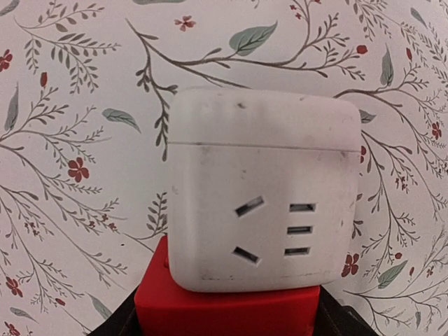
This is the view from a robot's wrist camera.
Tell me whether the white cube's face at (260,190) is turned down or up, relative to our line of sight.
Down.
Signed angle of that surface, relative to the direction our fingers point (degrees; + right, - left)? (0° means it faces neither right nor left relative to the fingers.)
3
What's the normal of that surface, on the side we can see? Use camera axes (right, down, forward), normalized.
[0.05, 0.13, -0.99]
